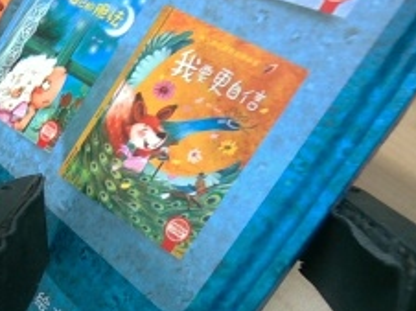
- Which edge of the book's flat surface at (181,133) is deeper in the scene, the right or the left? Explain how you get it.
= Normal (right, down, forward): (-0.24, -0.18, -0.95)
Result: the left edge
